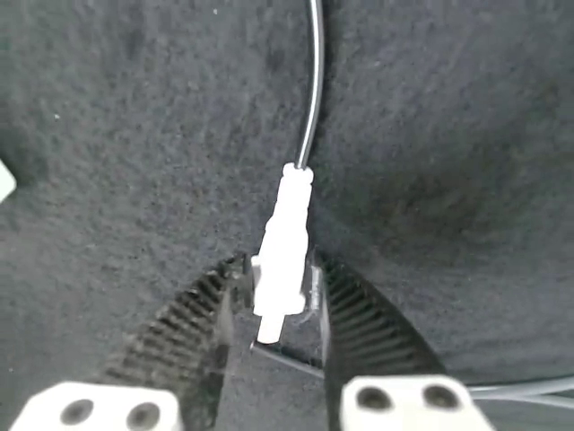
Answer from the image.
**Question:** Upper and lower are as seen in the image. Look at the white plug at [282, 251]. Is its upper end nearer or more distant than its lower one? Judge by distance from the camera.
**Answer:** nearer

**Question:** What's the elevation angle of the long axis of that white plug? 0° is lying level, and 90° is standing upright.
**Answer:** 21 degrees

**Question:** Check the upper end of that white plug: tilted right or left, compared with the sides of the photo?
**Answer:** right

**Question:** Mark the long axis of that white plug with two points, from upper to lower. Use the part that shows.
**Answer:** [296, 164] and [267, 343]

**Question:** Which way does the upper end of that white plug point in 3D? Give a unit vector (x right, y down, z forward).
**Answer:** (0.16, -0.97, -0.18)

